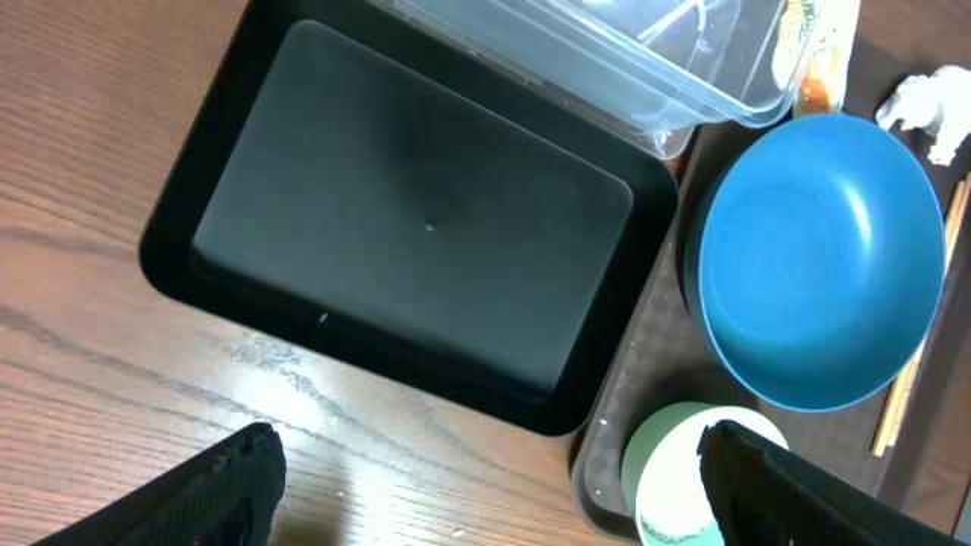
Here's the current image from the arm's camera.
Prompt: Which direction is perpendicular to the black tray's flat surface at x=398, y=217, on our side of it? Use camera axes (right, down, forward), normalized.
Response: (0.21, 0.06, -0.98)

